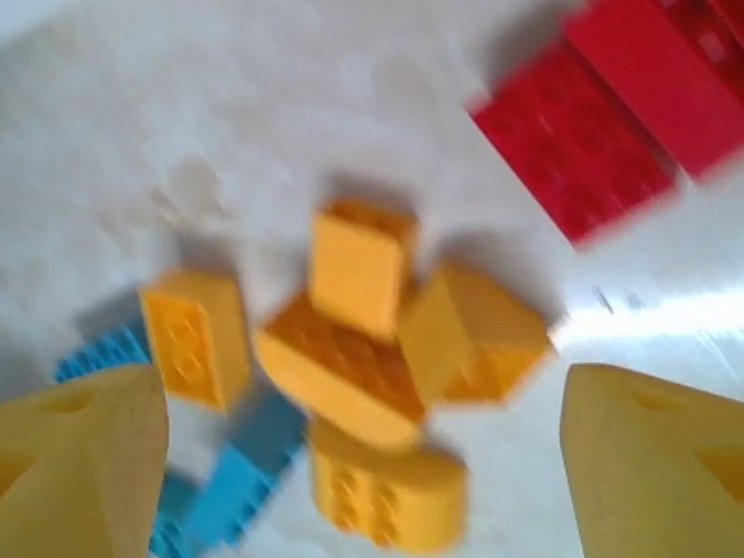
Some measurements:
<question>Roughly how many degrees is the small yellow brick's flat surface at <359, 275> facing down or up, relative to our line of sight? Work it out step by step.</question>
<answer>Normal (right, down, forward): x=-0.44, y=0.47, z=-0.76
Result: 32 deg down</answer>
